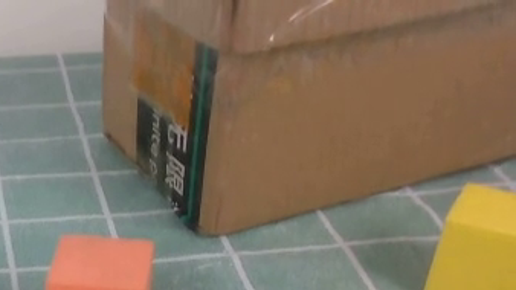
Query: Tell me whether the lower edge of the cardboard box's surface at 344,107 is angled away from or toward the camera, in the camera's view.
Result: away from the camera
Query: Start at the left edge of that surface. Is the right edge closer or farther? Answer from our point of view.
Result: farther
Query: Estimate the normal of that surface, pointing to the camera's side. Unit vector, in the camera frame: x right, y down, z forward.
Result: (0.55, 0.46, -0.70)
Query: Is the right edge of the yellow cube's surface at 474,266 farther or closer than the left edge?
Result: closer
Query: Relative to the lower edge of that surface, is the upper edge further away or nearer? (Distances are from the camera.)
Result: nearer
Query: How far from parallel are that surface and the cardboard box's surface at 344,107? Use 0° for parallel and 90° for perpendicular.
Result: 57 degrees
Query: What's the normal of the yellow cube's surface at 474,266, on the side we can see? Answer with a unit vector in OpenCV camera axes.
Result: (-0.39, 0.39, -0.84)
